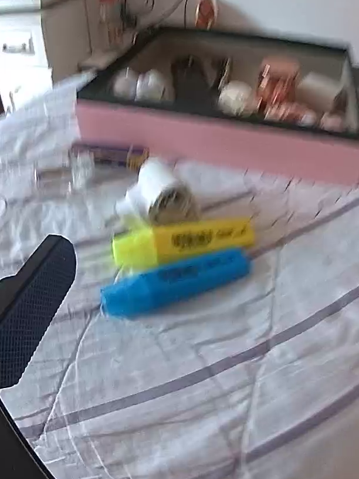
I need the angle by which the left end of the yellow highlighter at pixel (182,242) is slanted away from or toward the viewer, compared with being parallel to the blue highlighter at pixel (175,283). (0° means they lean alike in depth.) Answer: 9 deg away from the viewer.
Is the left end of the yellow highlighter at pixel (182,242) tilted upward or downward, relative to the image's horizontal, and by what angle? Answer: 12 deg downward.
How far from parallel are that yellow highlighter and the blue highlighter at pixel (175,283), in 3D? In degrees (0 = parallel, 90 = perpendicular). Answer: 10 deg.
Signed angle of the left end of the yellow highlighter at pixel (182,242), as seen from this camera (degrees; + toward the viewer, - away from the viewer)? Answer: 7
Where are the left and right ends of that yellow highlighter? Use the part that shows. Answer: (113,255) and (252,226)
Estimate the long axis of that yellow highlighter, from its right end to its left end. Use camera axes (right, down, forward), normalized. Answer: x=-0.97, y=0.21, z=-0.11
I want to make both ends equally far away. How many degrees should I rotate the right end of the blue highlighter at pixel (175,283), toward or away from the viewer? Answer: Turn it 13 deg toward the viewer.
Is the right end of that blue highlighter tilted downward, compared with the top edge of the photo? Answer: No.
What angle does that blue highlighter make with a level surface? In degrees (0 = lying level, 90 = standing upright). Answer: 3 deg.
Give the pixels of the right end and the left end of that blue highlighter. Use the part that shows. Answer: (247,257) and (102,305)
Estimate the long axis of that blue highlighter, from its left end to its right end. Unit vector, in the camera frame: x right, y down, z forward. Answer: x=0.92, y=-0.29, z=0.26
